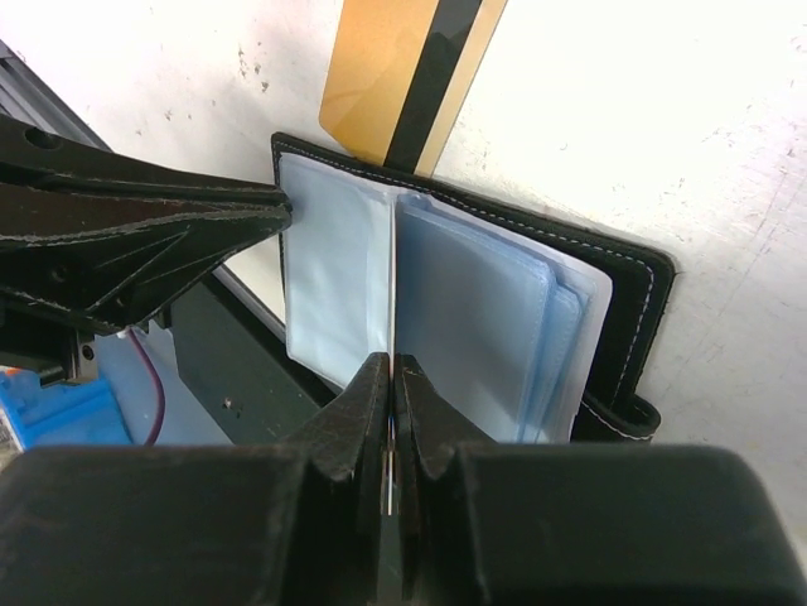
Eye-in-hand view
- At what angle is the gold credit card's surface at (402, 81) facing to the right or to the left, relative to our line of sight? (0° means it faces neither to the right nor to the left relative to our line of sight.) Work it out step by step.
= Normal (right, down, forward): [-0.69, 0.36, -0.63]
Result: Left by 43 deg
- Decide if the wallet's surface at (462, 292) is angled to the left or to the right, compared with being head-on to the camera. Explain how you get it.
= Normal (right, down, forward): [-0.72, 0.34, -0.61]
Result: Left
